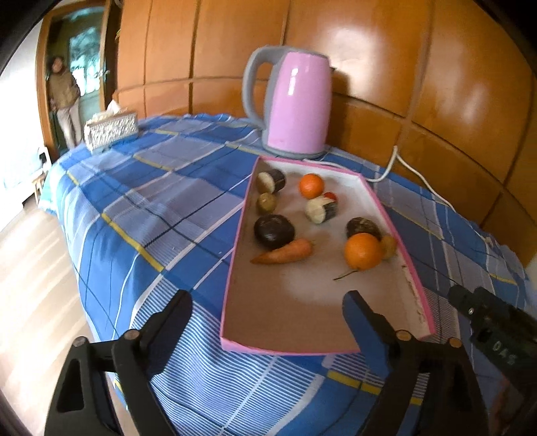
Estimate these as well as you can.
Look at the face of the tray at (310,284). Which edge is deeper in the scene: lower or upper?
Upper
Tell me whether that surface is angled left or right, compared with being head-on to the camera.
Right
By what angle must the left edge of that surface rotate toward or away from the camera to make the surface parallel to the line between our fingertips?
Turn it 5 deg away from the camera
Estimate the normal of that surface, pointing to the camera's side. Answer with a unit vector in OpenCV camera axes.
[0.11, -0.77, -0.63]
